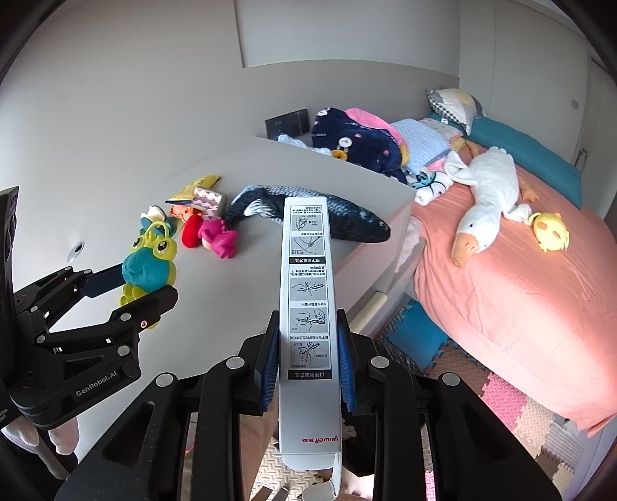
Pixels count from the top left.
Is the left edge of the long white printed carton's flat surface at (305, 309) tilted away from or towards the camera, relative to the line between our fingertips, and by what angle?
0°
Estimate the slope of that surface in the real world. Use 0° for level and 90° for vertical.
12°
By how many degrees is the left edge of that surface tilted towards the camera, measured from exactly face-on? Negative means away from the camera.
-1
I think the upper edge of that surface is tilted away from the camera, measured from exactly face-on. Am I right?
yes
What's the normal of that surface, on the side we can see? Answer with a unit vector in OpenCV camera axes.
[0.00, -0.54, -0.84]
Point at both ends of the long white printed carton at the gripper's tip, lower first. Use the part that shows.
(311, 470) and (303, 196)
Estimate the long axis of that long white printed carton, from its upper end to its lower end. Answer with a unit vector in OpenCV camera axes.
[0.03, 0.85, -0.53]
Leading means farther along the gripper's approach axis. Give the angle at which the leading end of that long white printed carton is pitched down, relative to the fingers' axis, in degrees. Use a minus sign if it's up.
-45
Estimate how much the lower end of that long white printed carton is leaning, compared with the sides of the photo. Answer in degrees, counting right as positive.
2
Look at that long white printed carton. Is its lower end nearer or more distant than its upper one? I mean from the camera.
nearer
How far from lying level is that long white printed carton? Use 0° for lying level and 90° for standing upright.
11°
